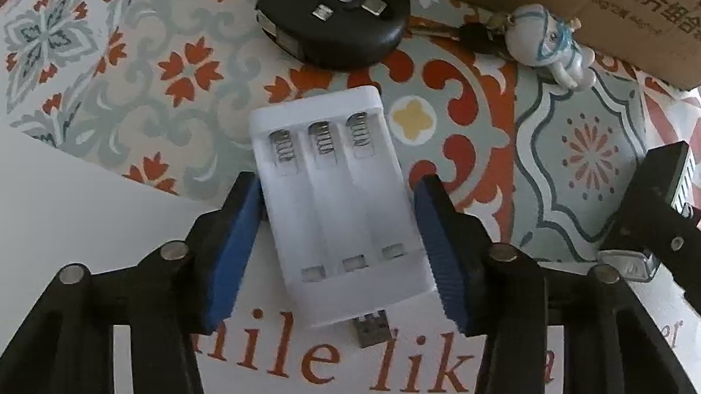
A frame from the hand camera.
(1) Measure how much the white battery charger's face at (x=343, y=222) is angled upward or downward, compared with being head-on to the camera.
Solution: Up by 2°
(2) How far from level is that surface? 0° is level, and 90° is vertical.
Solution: 3°
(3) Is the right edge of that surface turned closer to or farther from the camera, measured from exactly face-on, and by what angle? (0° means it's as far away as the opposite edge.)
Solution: Farther by 5°
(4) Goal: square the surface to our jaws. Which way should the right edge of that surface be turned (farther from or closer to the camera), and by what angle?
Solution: Turn it closer to the camera by 3°
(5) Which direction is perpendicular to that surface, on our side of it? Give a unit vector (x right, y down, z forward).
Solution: (0.10, -0.10, -0.99)
